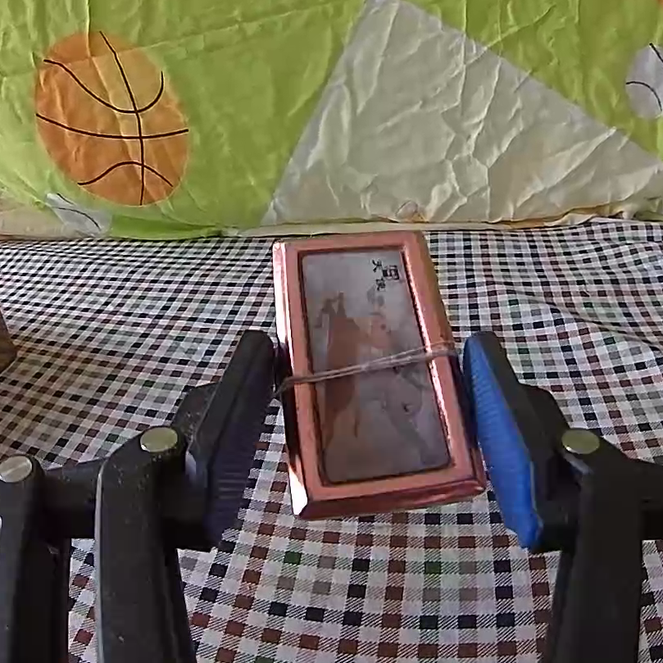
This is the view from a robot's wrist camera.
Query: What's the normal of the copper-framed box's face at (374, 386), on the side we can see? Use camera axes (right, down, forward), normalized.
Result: [-0.03, -0.42, -0.91]
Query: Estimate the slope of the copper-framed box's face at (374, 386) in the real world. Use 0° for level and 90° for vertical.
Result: 31 degrees.
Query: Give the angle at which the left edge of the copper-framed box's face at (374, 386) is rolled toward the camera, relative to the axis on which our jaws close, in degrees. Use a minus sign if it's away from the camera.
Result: 1
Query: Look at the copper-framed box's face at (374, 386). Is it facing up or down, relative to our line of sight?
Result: Up.
